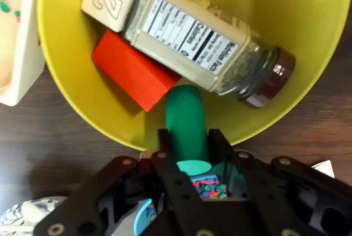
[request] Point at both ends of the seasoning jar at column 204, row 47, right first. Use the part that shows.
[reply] column 283, row 86 and column 129, row 11
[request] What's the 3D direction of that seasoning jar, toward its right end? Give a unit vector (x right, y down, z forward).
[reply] x=0.89, y=0.43, z=0.13
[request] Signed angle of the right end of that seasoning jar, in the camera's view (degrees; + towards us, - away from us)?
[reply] -7
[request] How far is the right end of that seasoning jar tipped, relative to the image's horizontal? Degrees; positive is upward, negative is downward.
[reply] -26
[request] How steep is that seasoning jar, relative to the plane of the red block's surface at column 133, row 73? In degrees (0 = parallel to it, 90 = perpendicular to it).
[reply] 11 deg
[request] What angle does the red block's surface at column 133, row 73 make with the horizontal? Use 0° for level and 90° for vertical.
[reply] 26 deg
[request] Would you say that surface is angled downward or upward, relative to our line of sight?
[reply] downward
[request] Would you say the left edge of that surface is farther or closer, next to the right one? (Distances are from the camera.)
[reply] farther
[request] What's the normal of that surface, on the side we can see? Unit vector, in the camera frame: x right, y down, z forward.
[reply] x=-0.28, y=0.39, z=-0.88
